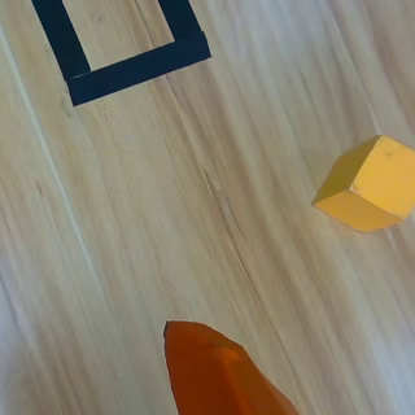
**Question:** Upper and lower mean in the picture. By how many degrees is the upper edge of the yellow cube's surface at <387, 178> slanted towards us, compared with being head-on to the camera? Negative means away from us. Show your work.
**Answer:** Normal (right, down, forward): [0.30, -0.23, -0.93]
Result: -17

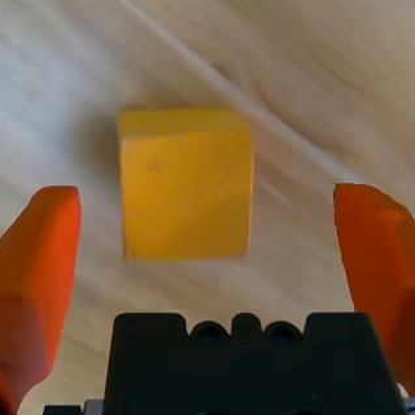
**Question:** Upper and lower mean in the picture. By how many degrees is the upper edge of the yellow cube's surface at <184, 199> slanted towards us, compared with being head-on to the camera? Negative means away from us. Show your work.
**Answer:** Normal (right, down, forward): [0.14, 0.41, -0.90]
Result: 23

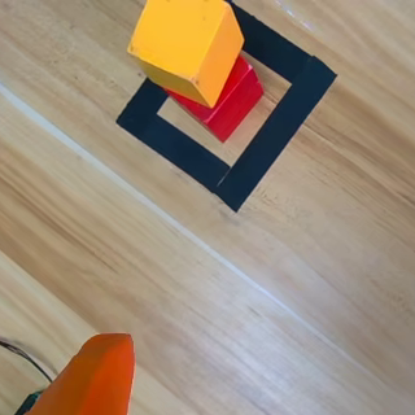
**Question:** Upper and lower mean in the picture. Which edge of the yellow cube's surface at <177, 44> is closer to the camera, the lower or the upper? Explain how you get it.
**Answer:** Normal (right, down, forward): [-0.28, -0.14, -0.95]
Result: lower

